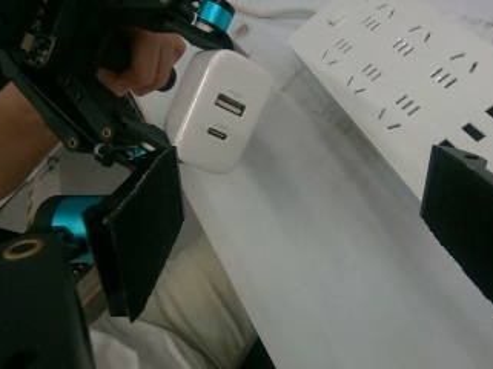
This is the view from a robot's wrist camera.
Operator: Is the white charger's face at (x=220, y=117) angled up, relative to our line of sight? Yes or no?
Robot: no
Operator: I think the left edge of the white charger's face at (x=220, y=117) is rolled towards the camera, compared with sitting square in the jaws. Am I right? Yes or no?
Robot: yes
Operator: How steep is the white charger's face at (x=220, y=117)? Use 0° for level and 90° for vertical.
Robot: 68 degrees
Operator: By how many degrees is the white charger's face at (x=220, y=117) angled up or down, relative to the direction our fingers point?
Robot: 4 degrees down
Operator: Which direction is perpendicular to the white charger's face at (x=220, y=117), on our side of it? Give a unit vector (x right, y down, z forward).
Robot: (0.16, 0.37, -0.91)
